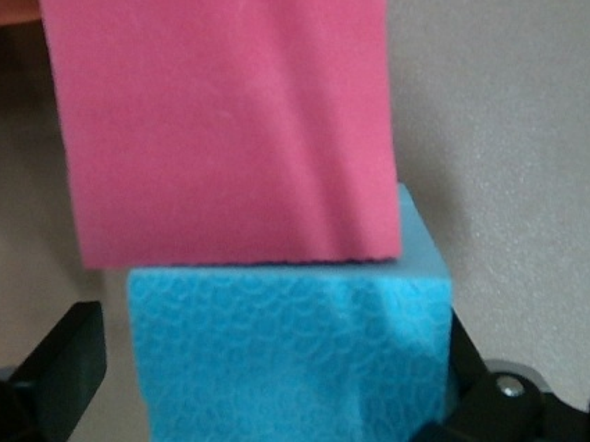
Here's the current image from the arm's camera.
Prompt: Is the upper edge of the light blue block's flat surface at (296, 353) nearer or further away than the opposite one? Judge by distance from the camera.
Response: nearer

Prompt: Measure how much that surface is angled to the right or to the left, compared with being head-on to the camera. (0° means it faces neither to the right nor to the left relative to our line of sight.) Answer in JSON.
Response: {"direction": "left", "degrees": 3}

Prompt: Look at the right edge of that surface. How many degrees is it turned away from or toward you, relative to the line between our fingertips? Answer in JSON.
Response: {"direction": "toward", "degrees": 3}

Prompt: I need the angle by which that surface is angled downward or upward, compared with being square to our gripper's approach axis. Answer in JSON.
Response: {"direction": "down", "degrees": 3}

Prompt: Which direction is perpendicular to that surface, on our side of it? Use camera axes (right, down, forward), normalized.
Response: x=-0.04, y=0.37, z=-0.93

